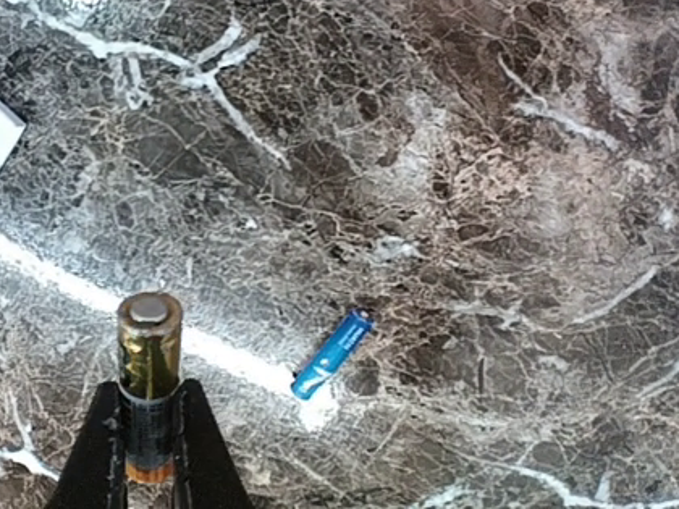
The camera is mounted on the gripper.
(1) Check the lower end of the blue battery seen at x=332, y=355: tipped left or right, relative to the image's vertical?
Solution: Left.
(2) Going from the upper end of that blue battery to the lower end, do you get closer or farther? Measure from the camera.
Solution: Farther.
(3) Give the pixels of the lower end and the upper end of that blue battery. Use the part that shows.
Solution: x=296, y=396 and x=366, y=313
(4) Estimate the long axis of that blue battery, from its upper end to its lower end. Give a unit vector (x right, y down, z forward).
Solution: [-0.57, 0.79, 0.23]
